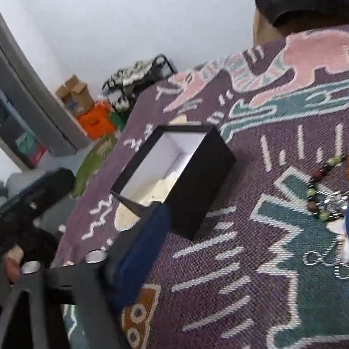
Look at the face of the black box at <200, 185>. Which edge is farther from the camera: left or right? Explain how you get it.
Normal (right, down, forward): x=0.66, y=0.14, z=-0.74
Result: The right edge.

